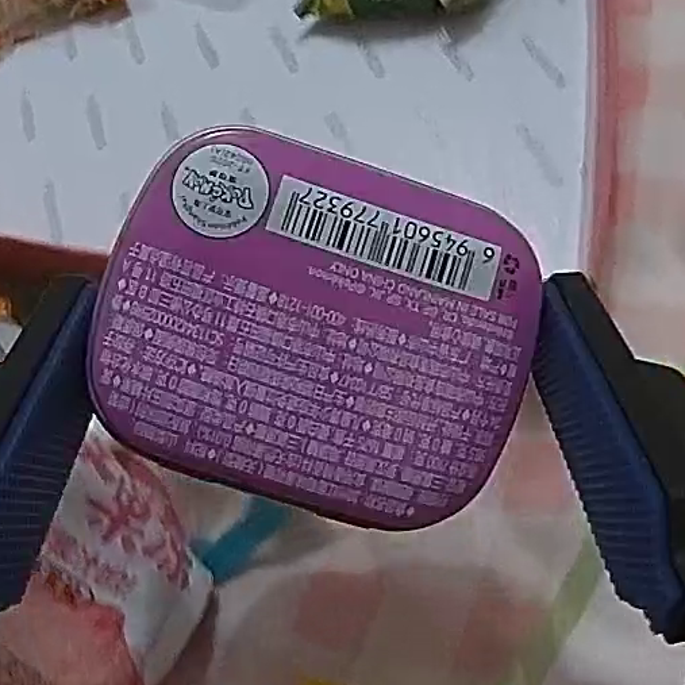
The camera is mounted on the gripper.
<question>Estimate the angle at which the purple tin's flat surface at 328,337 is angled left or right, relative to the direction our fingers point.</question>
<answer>8 deg right.</answer>
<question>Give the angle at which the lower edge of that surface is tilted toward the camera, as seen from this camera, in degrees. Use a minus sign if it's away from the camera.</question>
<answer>4</answer>
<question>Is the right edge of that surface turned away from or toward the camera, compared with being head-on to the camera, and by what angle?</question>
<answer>6 deg away from the camera.</answer>
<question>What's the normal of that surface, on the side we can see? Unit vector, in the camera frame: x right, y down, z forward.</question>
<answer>(0.13, -0.06, -0.99)</answer>
